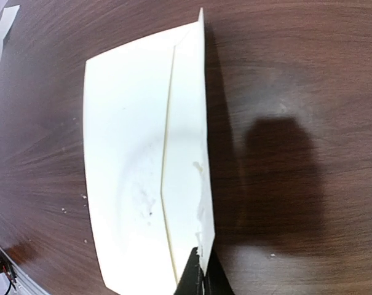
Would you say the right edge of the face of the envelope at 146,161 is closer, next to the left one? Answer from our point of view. Yes.
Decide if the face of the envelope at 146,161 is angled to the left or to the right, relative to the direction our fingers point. To the left.
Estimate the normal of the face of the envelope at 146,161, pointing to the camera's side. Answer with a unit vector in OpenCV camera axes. x=-0.42, y=0.04, z=-0.91
